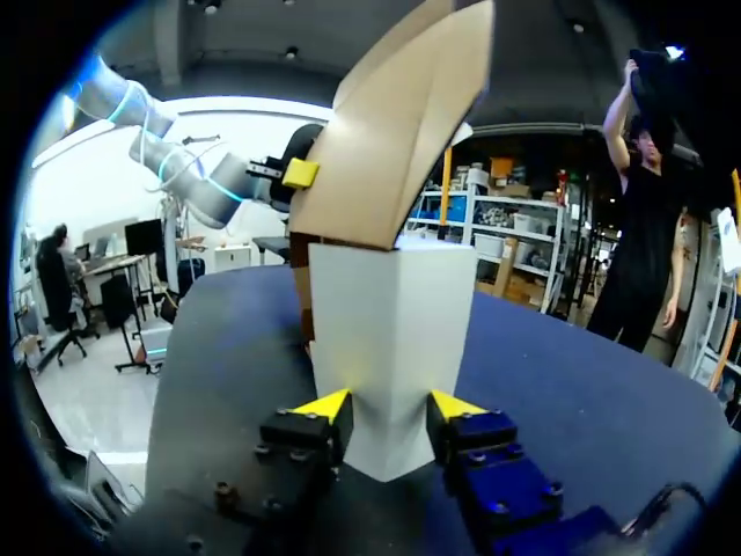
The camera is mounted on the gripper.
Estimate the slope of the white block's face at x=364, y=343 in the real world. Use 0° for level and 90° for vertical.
88°

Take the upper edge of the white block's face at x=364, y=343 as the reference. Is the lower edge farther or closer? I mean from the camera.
farther

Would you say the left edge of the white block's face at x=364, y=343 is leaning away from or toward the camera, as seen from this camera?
away

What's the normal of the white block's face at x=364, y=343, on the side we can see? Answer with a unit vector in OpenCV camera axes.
[-0.65, 0.08, -0.76]

